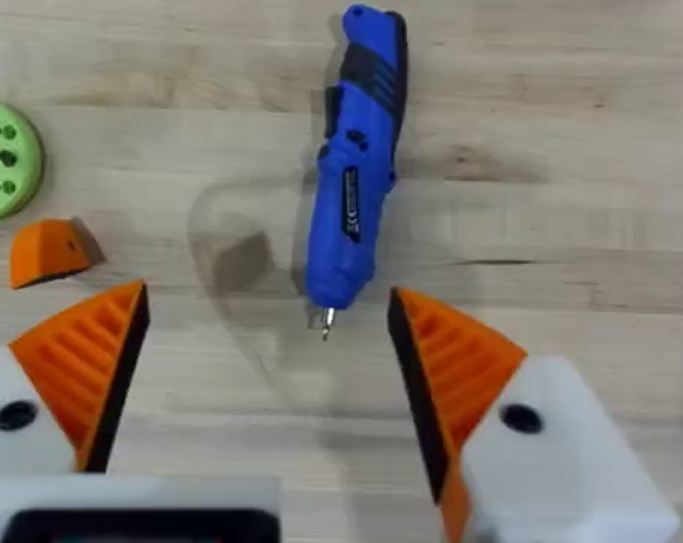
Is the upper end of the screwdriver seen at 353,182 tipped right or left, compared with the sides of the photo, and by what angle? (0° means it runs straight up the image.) right by 10 degrees
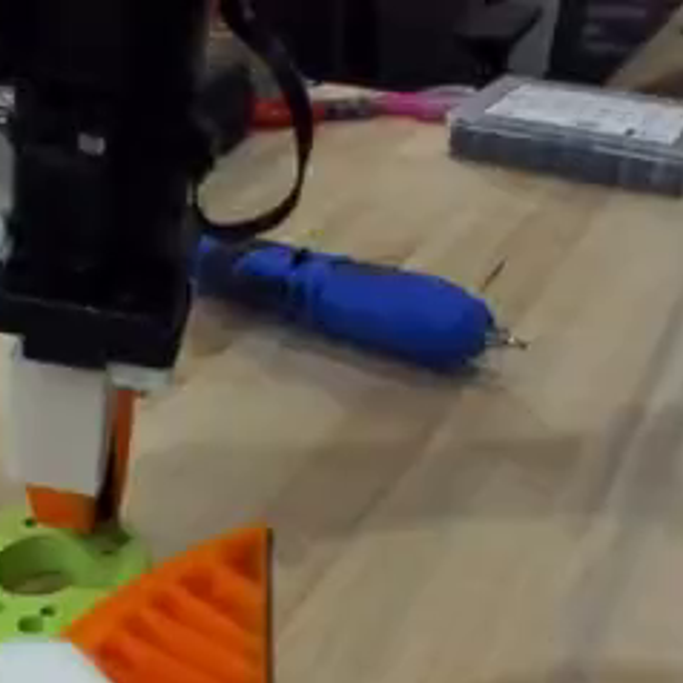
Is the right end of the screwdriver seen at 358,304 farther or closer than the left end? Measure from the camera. closer
